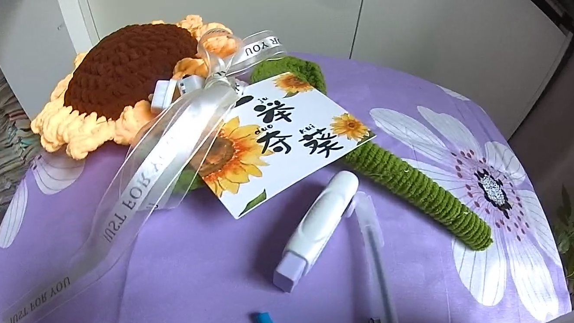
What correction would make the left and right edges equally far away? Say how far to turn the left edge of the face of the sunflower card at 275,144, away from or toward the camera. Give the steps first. Normal (right, down, forward): x=0.11, y=-0.62, z=-0.78
Result: Turn it 5° away from the camera
